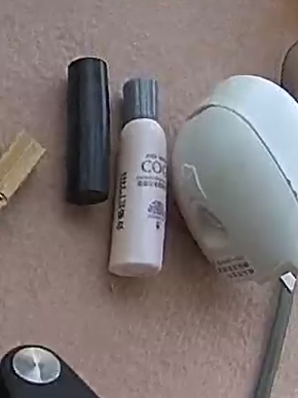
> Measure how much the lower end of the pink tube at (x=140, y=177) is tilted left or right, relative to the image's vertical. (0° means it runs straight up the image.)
2° left
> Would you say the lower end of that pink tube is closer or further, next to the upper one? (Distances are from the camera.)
closer
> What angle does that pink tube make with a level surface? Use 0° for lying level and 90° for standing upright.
4°
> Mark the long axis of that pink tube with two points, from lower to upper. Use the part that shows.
(x=133, y=276) and (x=140, y=78)
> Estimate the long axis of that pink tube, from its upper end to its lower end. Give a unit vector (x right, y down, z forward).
(0.00, 0.94, -0.35)
